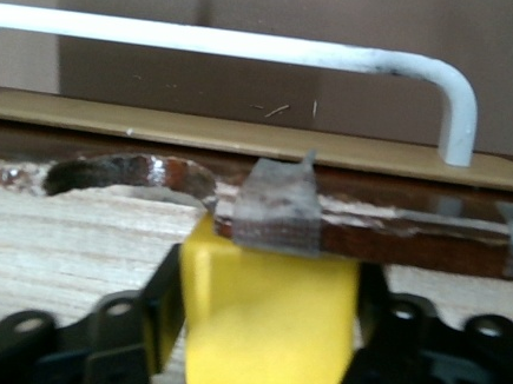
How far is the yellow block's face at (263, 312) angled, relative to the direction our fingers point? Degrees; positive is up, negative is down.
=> -6
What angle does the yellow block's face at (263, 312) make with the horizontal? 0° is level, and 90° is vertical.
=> 6 degrees
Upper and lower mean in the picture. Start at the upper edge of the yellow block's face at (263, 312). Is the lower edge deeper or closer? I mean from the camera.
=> deeper
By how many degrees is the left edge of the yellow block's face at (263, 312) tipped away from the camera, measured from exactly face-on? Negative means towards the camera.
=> 5
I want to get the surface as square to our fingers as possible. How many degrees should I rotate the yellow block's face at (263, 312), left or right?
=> 0 degrees
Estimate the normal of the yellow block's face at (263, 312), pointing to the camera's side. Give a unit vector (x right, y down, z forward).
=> (-0.09, 0.40, -0.91)
